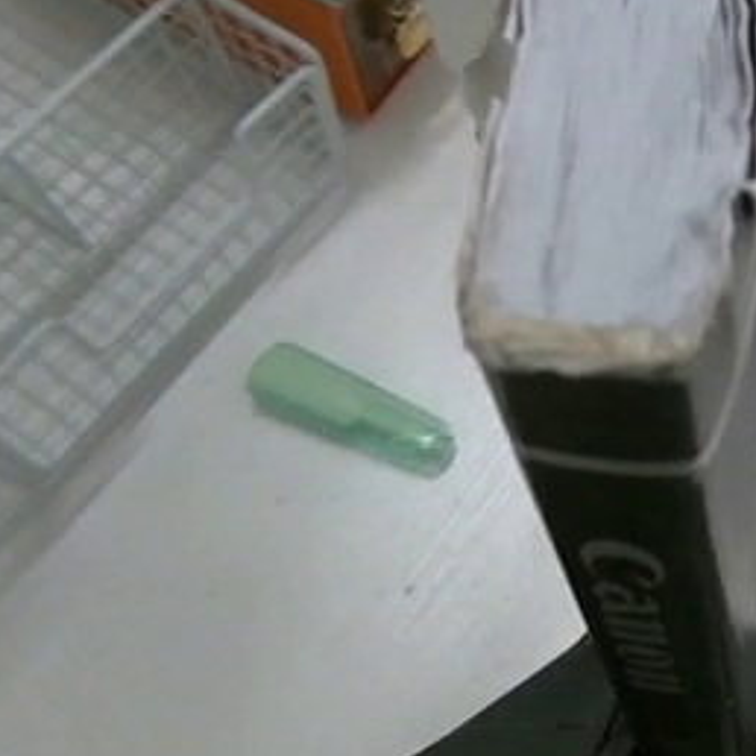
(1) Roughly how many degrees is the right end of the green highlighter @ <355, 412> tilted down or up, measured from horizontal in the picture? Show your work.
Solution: Ends: right <453, 457>; left <253, 365>
Result: 25 deg down
